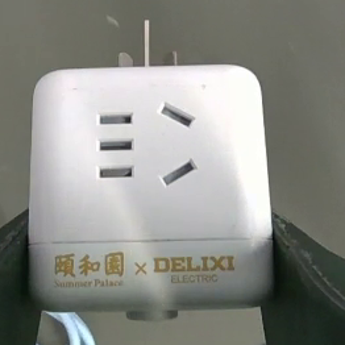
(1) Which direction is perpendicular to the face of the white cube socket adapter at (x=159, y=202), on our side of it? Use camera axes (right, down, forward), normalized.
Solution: (0.03, -0.23, -0.97)
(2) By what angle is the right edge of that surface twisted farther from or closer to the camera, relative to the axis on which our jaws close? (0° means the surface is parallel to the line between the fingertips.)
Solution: 0 degrees
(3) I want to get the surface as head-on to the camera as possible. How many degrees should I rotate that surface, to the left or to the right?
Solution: 0 degrees
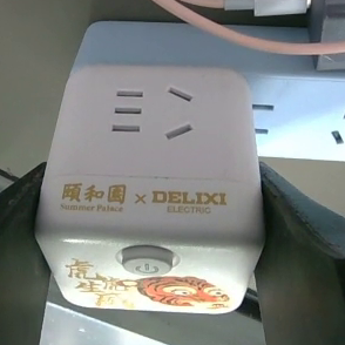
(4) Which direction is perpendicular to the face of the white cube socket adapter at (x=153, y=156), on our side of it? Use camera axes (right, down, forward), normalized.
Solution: (0.01, -0.45, -0.89)
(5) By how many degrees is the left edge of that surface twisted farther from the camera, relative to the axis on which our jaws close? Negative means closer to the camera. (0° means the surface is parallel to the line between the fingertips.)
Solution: 1
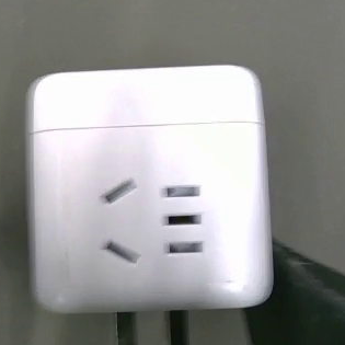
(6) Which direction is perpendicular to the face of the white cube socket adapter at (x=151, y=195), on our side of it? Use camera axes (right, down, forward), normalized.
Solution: (0.05, -0.09, -1.00)
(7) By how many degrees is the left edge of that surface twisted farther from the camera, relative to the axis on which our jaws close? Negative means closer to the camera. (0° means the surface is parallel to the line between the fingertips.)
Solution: 5
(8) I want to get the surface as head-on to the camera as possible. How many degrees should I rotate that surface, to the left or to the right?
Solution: 0 degrees
